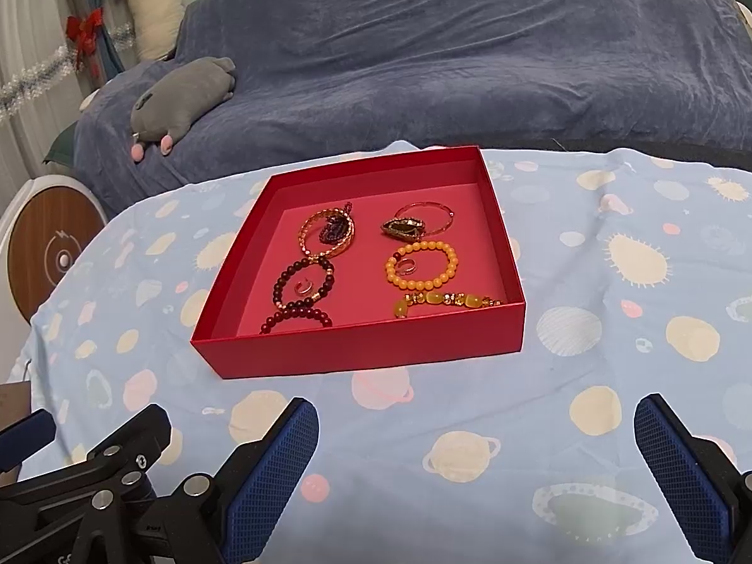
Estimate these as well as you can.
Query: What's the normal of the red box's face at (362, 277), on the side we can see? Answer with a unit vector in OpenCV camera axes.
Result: [-0.21, -0.71, -0.67]
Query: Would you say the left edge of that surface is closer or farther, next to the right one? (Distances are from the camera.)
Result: Farther.
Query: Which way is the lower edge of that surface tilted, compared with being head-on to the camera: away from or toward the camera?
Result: Toward the camera.
